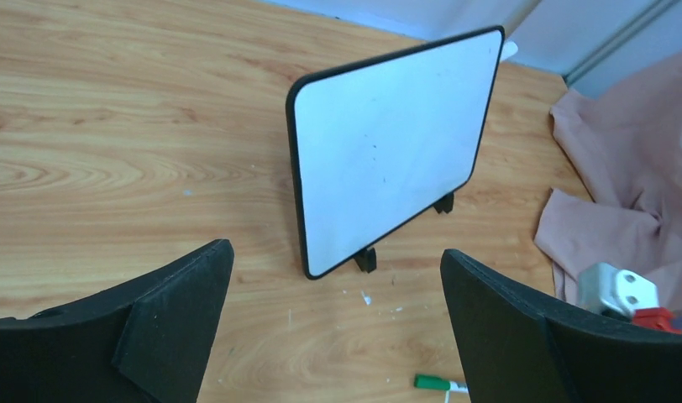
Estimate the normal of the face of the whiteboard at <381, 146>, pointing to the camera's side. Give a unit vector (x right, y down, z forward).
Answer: (0.66, 0.44, -0.61)
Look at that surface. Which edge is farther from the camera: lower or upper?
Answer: lower
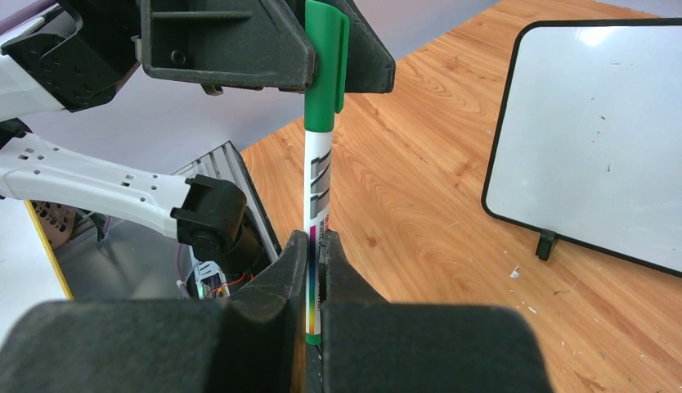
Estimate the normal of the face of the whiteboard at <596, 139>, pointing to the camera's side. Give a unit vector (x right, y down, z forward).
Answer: (-0.65, 0.27, -0.71)
